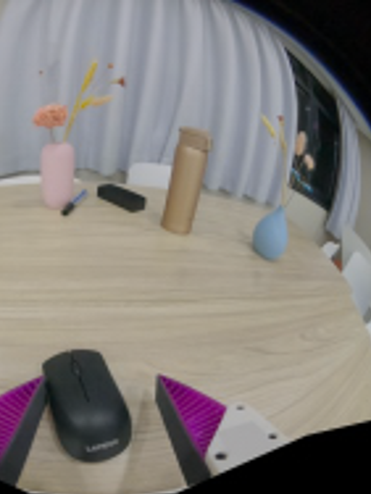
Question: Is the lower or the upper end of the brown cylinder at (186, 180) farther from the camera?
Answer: The lower end.

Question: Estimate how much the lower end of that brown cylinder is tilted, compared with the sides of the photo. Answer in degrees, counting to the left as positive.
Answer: 12

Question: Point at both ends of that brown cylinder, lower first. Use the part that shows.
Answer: (174, 232) and (195, 129)

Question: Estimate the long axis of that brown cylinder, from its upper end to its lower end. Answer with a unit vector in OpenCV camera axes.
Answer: (-0.27, 0.85, 0.44)

